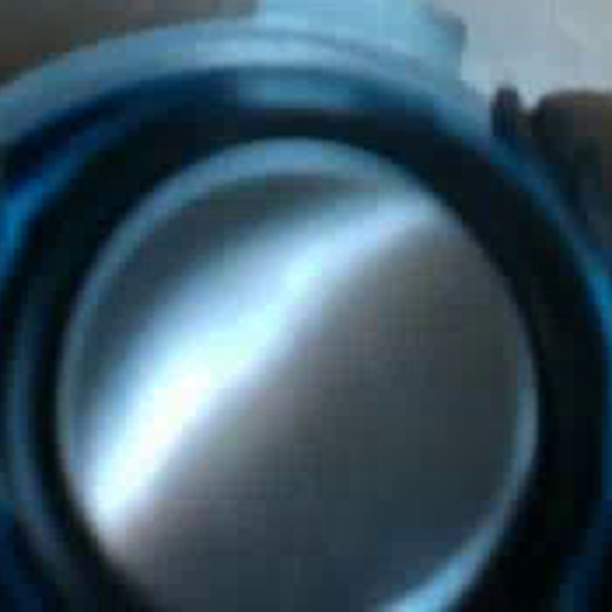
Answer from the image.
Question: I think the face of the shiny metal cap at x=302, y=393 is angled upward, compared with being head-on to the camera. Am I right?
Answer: Yes.

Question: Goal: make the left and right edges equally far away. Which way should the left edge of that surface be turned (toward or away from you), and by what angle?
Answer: Turn it 3 degrees away from me.

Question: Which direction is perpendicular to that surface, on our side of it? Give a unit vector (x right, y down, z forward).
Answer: (0.04, -0.32, -0.95)

